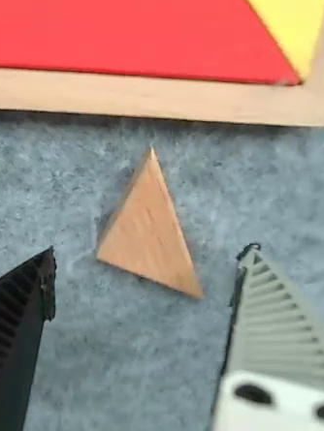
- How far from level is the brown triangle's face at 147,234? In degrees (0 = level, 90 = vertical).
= 1 degree
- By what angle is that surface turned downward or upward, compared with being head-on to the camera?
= 28 degrees down
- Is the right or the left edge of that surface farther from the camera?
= right
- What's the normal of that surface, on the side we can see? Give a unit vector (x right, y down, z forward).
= [0.17, 0.42, -0.89]
